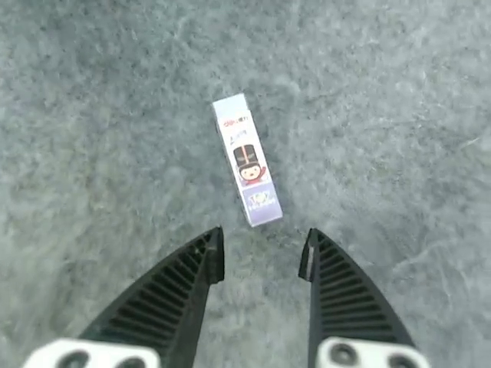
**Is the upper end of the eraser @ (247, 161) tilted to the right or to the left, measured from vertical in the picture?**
Left

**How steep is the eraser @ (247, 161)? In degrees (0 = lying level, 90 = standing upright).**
0°

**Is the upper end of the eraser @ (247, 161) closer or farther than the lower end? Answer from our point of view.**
Farther

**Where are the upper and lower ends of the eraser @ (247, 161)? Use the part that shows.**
(227, 97) and (267, 222)

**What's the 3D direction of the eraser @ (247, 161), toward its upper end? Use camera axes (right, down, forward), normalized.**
[-0.30, -0.95, 0.08]

